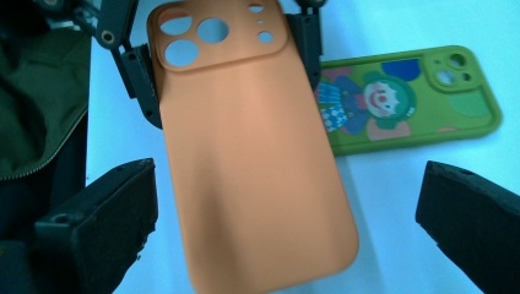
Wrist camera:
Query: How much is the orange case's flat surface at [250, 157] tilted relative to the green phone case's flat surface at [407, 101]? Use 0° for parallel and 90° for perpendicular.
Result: 7 degrees
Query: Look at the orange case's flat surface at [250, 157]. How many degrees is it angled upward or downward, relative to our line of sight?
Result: upward by 12 degrees
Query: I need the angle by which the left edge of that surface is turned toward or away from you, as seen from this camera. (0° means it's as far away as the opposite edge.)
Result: toward me by 1 degree
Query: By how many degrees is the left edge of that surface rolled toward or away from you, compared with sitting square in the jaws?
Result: toward me by 2 degrees
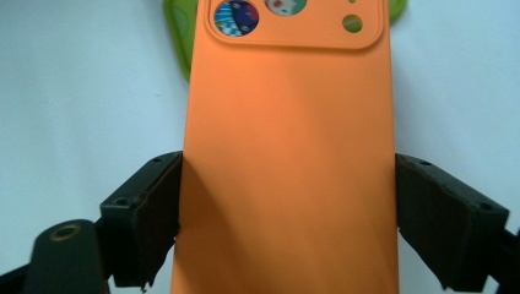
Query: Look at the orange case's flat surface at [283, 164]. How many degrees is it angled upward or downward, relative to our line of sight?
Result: upward by 5 degrees
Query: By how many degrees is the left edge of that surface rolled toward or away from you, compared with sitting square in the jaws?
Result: away from me by 1 degree
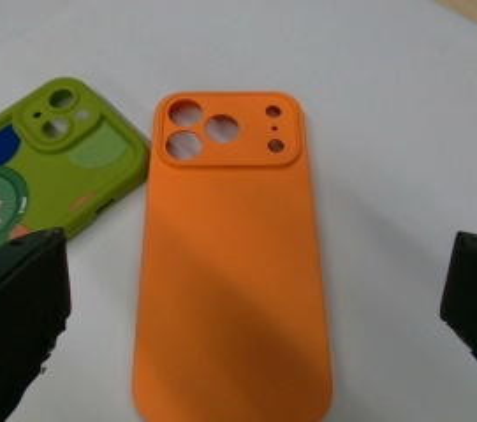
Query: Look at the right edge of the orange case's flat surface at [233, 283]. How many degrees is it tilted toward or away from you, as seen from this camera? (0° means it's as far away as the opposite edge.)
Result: away from me by 1 degree
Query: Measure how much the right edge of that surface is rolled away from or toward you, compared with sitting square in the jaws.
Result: toward me by 2 degrees
